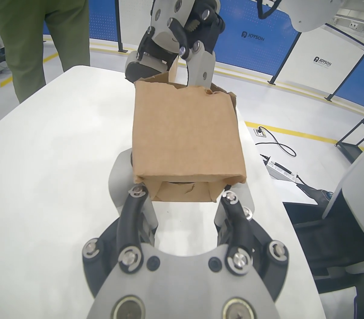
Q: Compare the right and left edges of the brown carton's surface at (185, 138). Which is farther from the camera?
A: Right.
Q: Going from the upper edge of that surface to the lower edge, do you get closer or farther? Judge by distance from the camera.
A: Closer.
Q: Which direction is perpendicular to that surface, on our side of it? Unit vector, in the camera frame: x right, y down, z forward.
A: x=0.09, y=-0.44, z=-0.89
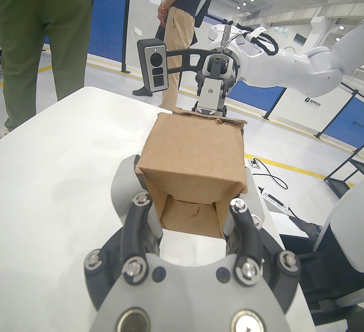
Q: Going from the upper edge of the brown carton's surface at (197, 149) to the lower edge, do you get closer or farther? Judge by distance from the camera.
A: Closer.
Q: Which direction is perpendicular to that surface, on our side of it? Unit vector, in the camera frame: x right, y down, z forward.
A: x=-0.06, y=-0.58, z=-0.82
